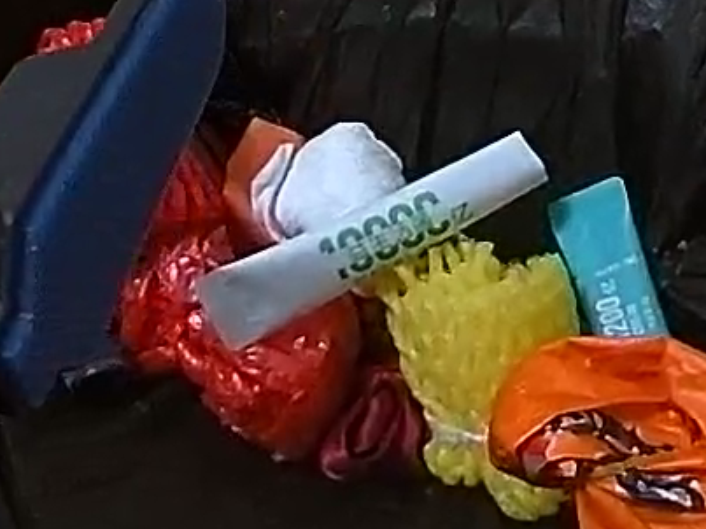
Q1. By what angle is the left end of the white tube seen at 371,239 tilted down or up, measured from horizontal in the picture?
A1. 27° down

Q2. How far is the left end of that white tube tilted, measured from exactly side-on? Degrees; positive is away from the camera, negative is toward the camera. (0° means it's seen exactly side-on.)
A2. -2

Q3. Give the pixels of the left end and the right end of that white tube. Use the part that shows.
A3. 204,319 and 535,151

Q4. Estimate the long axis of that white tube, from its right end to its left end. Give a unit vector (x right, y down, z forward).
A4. (-0.88, 0.48, -0.01)

